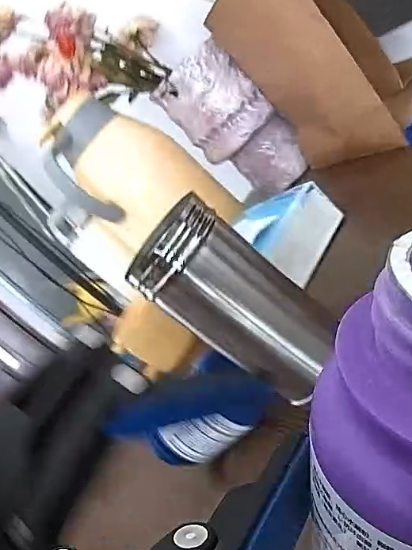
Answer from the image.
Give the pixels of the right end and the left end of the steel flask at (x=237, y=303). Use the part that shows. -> (x=326, y=372) and (x=151, y=230)
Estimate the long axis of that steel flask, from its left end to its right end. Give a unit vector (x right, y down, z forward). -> x=0.76, y=0.61, z=0.23
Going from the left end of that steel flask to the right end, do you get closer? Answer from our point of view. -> no
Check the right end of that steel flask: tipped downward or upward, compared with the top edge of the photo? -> down
